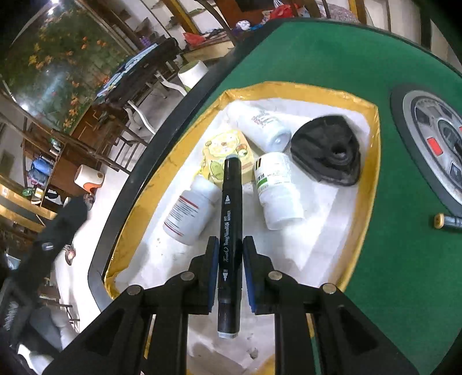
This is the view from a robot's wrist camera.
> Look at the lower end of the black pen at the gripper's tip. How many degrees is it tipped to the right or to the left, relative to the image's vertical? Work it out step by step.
Ends: lower (x=228, y=338); upper (x=232, y=154)
Result: 1° to the left
